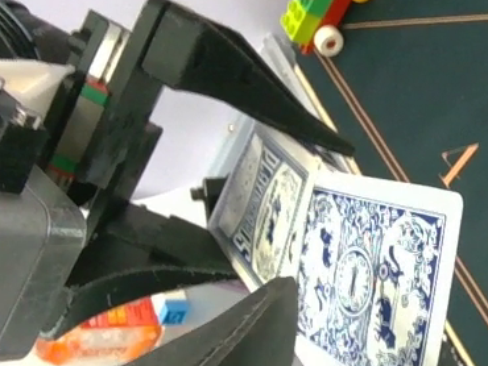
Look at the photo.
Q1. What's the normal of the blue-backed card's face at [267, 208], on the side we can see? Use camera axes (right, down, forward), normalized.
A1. (-0.91, -0.17, -0.38)

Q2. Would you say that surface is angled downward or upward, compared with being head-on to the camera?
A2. up

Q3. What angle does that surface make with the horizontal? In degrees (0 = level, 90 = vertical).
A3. 6 degrees

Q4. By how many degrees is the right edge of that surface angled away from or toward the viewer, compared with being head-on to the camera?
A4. 65 degrees toward

